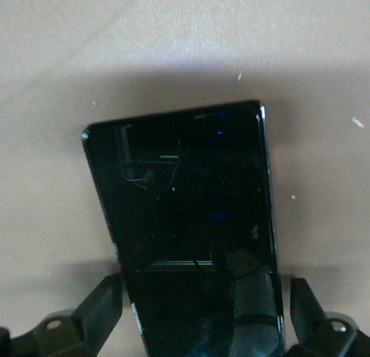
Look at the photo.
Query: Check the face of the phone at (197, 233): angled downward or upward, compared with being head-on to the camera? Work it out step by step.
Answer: Normal (right, down, forward): (-0.15, 0.31, -0.94)
Result: Downward
